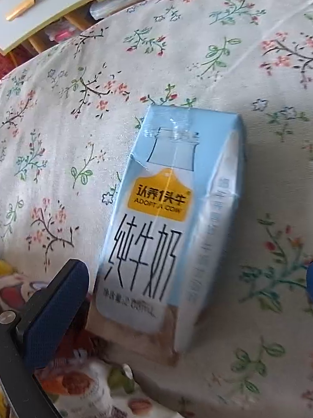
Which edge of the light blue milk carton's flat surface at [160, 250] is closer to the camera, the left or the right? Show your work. Normal (right, down, forward): [-0.29, -0.25, -0.93]
Result: the right edge
